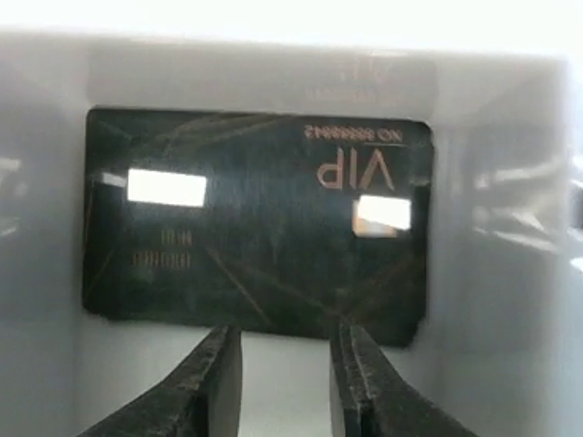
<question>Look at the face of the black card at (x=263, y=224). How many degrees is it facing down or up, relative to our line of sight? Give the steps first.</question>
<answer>Normal (right, down, forward): x=0.01, y=0.03, z=-1.00
Result: 2 deg down.</answer>
